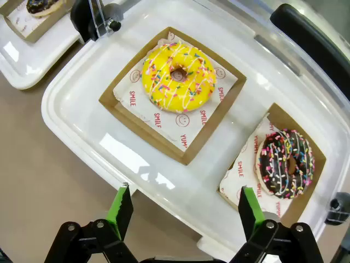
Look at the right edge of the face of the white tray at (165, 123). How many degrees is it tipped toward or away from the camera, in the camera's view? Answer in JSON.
{"direction": "away", "degrees": 4}
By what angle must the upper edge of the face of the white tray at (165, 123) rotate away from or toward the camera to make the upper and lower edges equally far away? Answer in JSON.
{"turn": "toward", "degrees": 13}
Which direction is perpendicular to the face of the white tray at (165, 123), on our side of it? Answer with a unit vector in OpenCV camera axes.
x=0.11, y=-0.18, z=-0.98
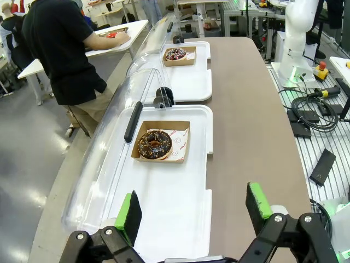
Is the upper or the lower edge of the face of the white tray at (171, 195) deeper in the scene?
Upper
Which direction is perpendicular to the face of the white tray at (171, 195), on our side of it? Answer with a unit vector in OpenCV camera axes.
x=-0.17, y=-0.66, z=-0.73
